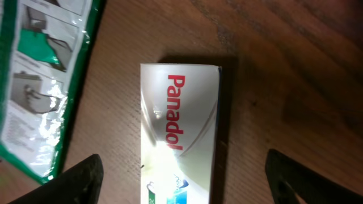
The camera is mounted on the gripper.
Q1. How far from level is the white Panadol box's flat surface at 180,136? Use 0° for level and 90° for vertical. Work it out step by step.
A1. Normal (right, down, forward): x=-0.22, y=0.17, z=-0.96
Up: x=-0.29, y=0.16, z=-0.94
Result: 4°

